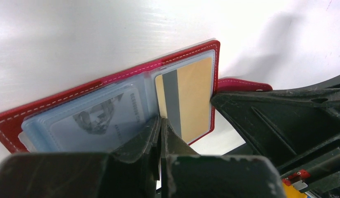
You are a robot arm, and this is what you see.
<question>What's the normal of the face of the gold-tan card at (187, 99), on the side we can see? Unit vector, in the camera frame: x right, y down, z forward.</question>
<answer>(0.56, 0.42, -0.71)</answer>
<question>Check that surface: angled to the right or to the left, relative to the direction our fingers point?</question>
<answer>Right.</answer>
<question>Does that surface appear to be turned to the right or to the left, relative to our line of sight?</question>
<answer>Right.</answer>
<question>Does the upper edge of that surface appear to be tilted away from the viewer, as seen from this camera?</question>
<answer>No.</answer>
